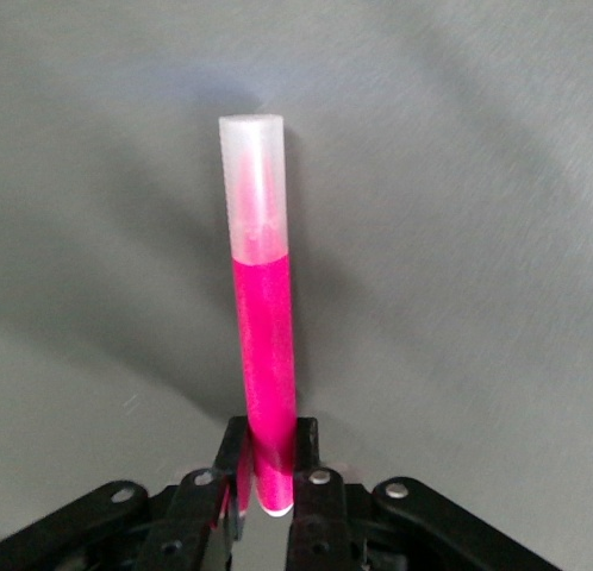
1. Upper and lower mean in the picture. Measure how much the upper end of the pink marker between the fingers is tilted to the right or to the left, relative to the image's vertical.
4 degrees left
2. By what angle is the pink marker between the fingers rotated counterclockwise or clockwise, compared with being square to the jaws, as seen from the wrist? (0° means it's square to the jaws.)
1 degree CCW
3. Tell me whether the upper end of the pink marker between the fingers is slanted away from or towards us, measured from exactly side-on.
towards
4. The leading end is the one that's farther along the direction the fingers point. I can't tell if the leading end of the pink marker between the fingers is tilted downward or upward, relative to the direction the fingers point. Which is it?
down
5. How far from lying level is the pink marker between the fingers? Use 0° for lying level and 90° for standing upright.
3 degrees
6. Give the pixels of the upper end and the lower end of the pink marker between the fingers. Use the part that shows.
249,116 and 278,515
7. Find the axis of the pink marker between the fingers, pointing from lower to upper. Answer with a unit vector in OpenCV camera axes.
(-0.04, -0.92, -0.38)
